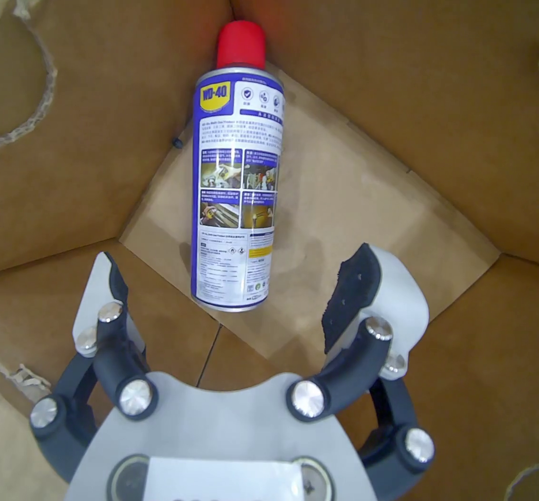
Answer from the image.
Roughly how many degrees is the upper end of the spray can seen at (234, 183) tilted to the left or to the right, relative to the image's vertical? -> to the right by 3°
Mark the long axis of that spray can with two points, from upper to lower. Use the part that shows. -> (241, 20) and (227, 311)
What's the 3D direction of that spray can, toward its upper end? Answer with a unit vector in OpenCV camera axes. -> x=0.09, y=-0.97, z=-0.23
